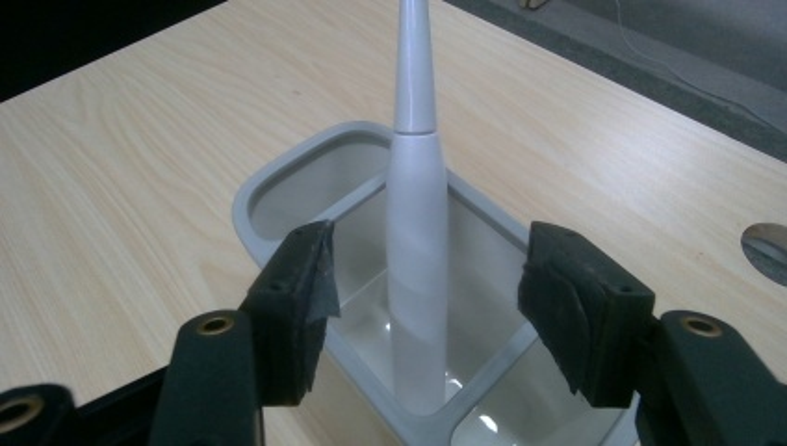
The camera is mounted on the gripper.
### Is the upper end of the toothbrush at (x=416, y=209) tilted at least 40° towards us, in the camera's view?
no

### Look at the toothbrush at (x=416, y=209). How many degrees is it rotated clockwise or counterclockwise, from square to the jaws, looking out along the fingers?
CCW by 2°

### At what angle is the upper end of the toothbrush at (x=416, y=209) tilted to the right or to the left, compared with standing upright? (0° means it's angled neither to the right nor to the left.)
left by 4°

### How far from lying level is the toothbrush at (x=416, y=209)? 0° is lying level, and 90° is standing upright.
51°

